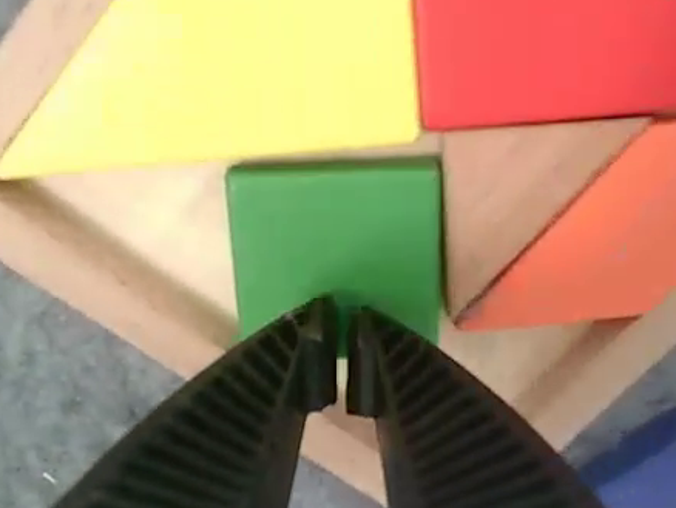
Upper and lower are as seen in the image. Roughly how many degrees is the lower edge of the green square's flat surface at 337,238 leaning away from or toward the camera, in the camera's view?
Away by 25°.

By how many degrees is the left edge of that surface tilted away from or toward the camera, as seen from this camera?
0°.

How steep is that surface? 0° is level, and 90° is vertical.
1°.

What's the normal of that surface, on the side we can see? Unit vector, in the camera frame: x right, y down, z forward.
x=0.00, y=0.44, z=-0.90

